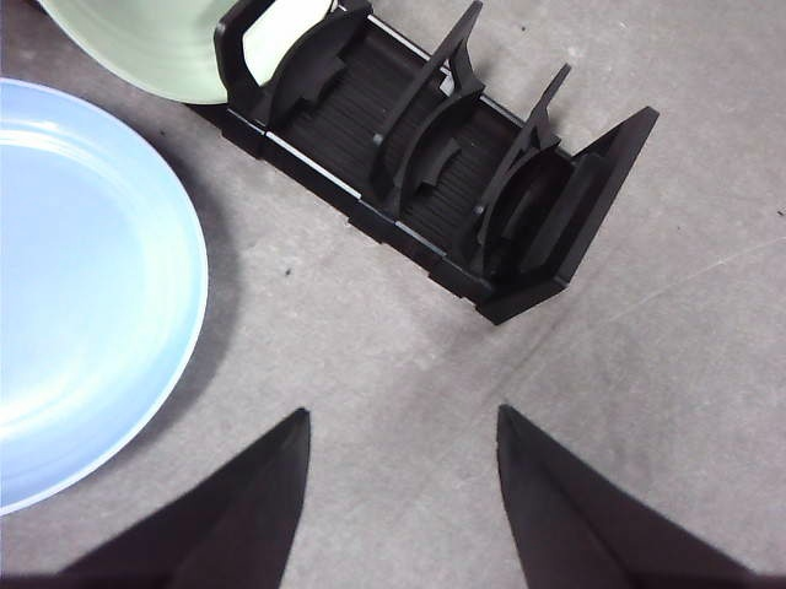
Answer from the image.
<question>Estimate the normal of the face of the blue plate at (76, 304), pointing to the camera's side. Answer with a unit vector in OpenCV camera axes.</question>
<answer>x=0.25, y=-0.23, z=-0.94</answer>
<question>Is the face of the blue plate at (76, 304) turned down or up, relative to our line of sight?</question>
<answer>up</answer>
